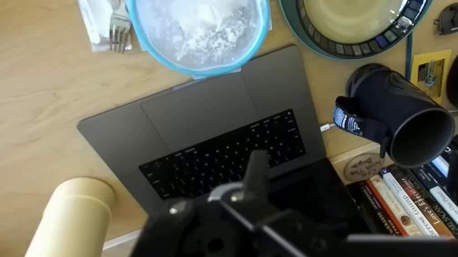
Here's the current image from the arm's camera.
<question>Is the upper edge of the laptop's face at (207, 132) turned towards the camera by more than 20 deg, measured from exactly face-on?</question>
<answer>yes</answer>
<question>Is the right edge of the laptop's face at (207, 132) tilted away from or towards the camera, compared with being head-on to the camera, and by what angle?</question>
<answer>away by 5 deg</answer>
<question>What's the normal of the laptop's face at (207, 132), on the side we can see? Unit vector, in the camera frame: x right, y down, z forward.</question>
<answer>[0.12, 0.54, -0.83]</answer>
